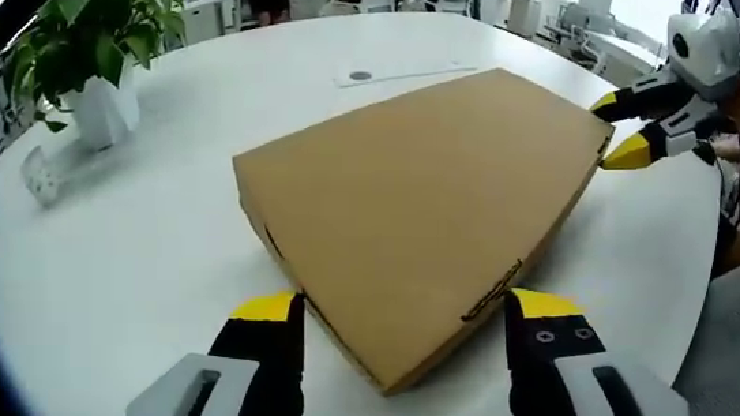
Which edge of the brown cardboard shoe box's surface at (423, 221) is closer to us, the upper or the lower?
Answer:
The lower edge.
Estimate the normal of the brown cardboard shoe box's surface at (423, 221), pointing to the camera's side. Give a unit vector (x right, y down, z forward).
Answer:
[0.00, -0.65, -0.76]
